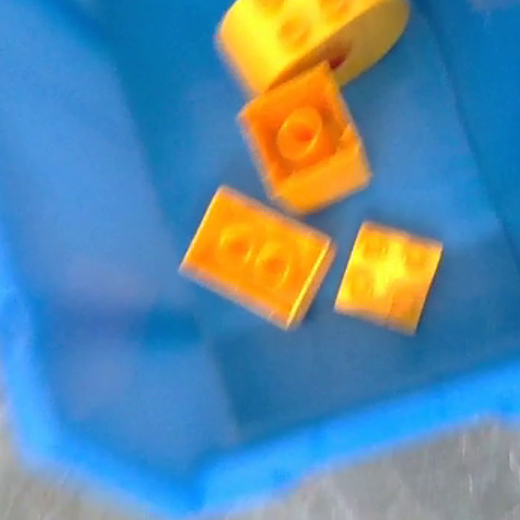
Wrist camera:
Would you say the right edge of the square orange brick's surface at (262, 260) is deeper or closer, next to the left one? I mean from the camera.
Closer.

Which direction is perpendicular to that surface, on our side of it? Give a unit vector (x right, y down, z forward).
x=-0.23, y=-0.07, z=-0.97

